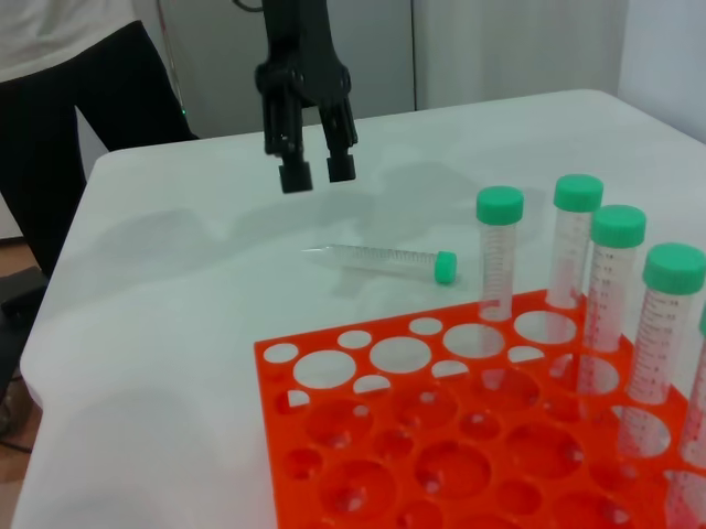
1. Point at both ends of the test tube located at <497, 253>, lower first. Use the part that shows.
<495, 320> and <500, 186>
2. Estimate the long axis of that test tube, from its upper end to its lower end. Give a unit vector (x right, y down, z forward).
x=0.10, y=0.78, z=0.61
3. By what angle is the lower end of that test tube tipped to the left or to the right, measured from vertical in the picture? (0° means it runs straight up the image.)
to the left by 2 degrees
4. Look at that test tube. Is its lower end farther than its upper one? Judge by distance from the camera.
yep
